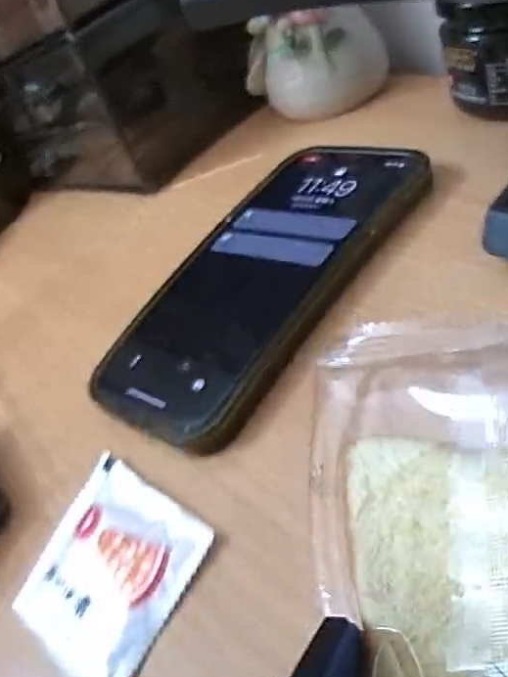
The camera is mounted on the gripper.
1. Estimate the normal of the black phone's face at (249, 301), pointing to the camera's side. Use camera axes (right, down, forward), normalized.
(-0.43, -0.64, -0.63)
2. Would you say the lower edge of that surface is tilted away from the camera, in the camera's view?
no
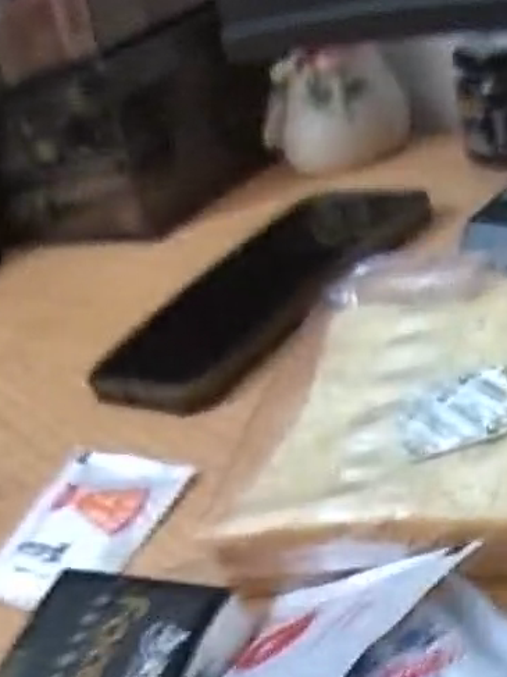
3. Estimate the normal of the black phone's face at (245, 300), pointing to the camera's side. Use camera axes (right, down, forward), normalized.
(-0.36, -0.82, -0.45)
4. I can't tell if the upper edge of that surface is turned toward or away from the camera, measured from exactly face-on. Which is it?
away
